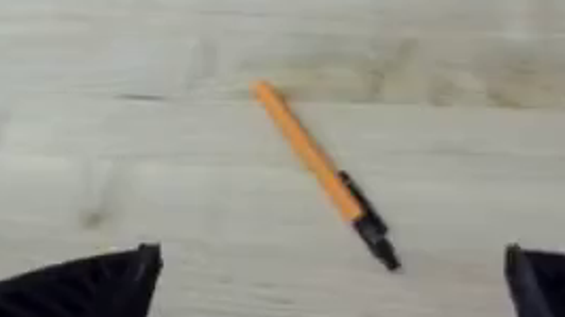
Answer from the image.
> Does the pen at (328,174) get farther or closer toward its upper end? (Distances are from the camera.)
farther
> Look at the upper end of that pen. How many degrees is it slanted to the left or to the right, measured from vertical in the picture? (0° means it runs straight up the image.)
to the left by 38 degrees
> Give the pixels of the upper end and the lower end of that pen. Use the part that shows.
(257,82) and (400,267)
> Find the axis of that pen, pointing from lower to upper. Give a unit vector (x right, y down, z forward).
(-0.51, -0.69, 0.52)
